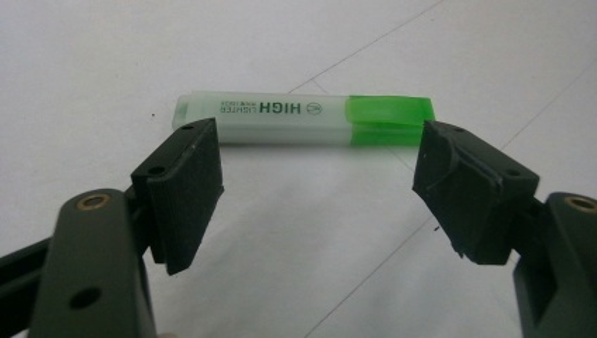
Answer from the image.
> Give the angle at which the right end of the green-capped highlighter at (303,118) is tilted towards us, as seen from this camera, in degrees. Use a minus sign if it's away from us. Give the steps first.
Ends: right (433,124); left (173,113)
Axis, left to right (right, down, forward): x=1.00, y=0.04, z=0.00
Result: -1
